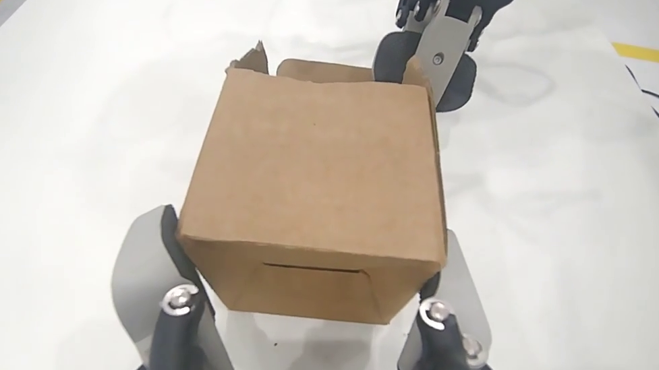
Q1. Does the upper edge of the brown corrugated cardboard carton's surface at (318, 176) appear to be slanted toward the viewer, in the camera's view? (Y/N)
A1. N

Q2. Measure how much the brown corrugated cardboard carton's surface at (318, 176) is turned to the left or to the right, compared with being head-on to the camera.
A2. right by 2°

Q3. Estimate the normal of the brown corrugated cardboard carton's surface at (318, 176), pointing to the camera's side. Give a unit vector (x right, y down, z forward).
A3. (0.06, -0.58, -0.81)

